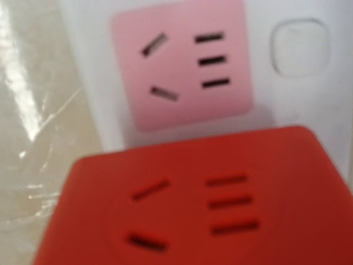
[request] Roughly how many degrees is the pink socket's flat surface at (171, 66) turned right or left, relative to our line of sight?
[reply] 1 degree right
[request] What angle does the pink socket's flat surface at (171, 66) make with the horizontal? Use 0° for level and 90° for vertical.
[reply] 1 degree
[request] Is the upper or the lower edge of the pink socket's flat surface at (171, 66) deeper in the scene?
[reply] Lower
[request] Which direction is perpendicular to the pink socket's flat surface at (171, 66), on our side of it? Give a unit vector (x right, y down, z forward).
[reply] x=0.04, y=0.47, z=-0.88
